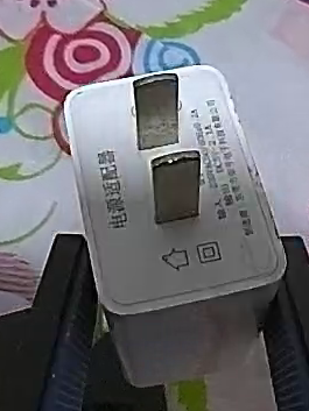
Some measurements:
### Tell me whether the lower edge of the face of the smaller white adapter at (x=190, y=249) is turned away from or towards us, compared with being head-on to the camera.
Towards us.

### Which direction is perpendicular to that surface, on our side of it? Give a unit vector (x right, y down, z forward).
[-0.06, -0.41, -0.91]

